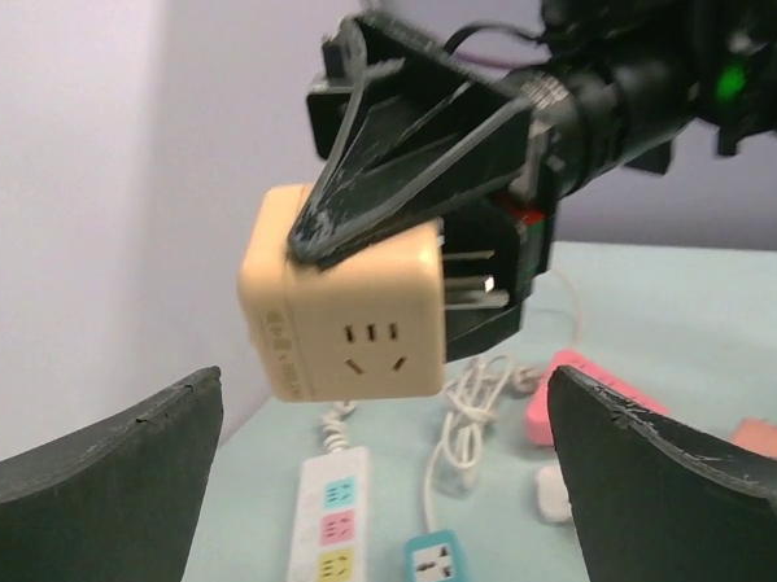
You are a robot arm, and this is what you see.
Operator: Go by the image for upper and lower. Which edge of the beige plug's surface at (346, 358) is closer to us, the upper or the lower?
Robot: the upper edge
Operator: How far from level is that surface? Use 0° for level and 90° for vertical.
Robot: 83°
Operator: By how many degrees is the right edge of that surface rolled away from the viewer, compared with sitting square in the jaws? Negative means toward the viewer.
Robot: -3
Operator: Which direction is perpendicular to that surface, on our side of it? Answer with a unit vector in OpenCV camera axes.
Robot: [-0.05, 0.63, -0.77]
